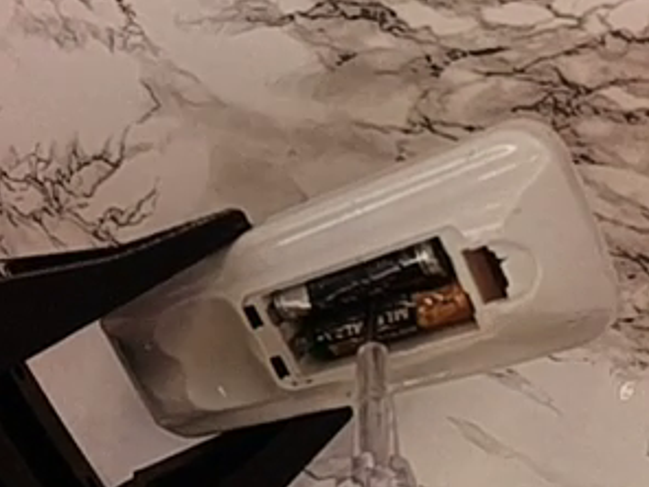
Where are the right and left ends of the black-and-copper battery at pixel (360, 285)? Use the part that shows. (448, 258) and (271, 310)
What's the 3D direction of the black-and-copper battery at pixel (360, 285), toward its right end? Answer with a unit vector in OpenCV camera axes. (0.82, -0.27, -0.50)
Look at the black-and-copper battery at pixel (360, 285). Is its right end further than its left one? No.
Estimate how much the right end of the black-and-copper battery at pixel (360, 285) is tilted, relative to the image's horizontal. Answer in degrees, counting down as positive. -16
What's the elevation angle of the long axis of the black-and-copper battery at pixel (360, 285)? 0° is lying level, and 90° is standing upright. 8°.
